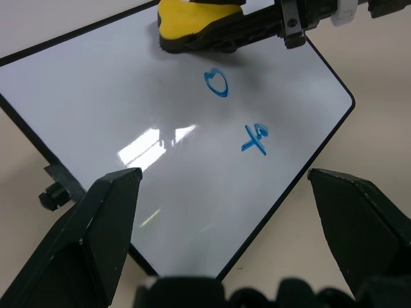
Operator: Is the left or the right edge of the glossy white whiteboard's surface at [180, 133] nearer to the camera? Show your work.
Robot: Normal (right, down, forward): (0.45, -0.26, -0.85)
Result: The left edge.
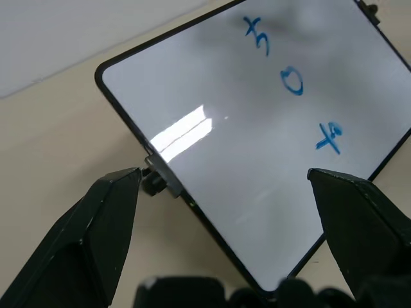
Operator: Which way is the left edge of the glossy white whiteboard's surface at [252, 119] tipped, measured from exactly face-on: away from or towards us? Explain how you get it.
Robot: Normal (right, down, forward): (0.32, -0.25, -0.91)
Result: Towards us.
